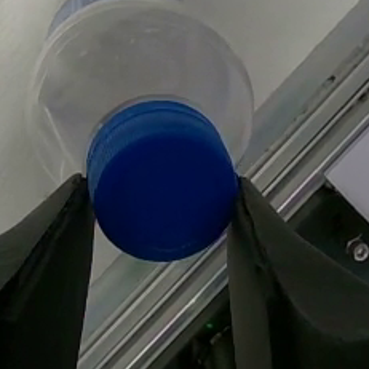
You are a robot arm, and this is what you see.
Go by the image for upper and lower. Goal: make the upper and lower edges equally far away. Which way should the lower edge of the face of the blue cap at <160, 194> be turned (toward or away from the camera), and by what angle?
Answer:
Turn it toward the camera by 21°
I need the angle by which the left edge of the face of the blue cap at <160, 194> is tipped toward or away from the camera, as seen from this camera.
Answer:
Toward the camera by 7°
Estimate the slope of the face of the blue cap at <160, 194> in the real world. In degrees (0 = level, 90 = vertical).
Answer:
9°
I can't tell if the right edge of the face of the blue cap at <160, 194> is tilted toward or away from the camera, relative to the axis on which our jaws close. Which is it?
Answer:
Away from the camera
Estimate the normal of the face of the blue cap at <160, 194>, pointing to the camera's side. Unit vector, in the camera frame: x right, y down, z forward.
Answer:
(0.15, 0.34, -0.93)
